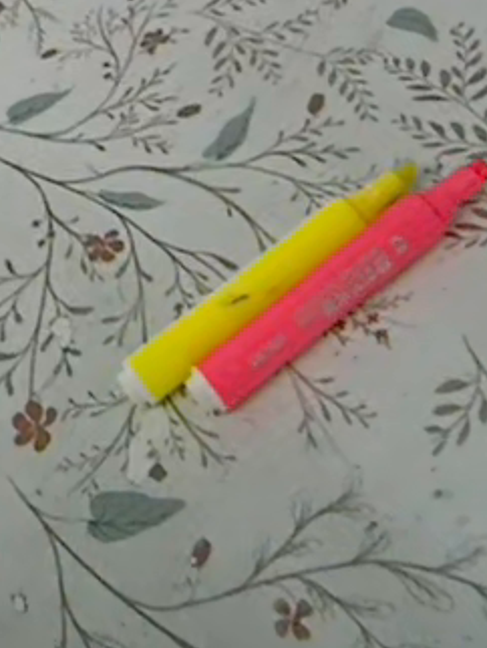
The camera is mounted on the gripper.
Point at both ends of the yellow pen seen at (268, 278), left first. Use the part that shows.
(128, 388) and (414, 164)

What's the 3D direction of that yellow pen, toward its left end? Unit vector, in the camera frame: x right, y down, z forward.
(-0.77, 0.62, -0.14)

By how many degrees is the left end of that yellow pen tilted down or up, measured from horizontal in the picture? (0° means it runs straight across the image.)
38° down

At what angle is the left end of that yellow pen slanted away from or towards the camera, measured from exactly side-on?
10° towards

